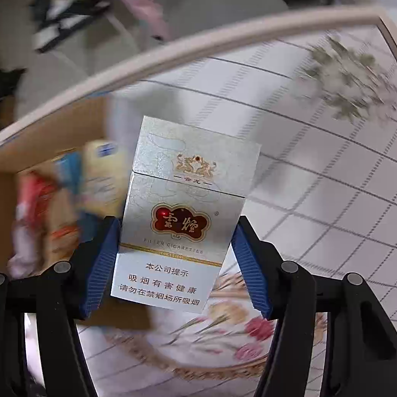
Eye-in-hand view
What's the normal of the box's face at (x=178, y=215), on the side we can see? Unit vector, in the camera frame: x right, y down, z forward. (0.07, 0.31, -0.95)
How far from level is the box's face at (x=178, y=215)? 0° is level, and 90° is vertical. 21 degrees
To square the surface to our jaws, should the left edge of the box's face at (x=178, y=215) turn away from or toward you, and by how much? Turn it 2 degrees toward me
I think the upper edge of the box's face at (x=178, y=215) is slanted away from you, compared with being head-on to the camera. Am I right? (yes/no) No
